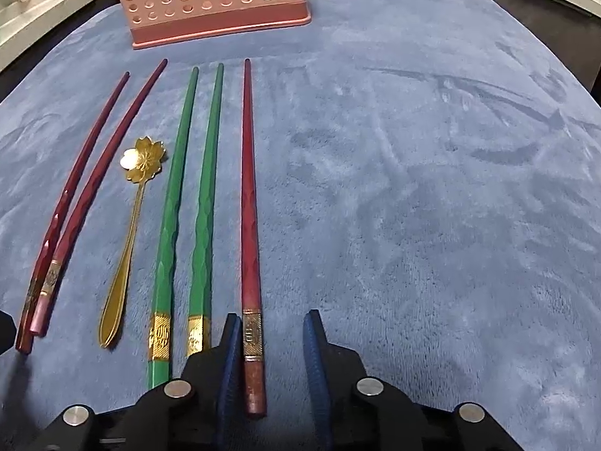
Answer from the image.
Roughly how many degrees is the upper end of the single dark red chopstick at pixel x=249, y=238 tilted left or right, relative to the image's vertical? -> 2 degrees left
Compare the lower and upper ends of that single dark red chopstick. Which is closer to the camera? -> lower
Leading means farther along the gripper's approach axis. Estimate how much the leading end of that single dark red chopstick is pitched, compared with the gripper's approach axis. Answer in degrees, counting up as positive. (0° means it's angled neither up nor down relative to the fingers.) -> 42
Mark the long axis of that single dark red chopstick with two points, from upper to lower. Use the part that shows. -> x=247, y=59 and x=256, y=418
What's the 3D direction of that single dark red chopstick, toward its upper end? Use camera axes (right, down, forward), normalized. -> [-0.11, -0.81, 0.58]
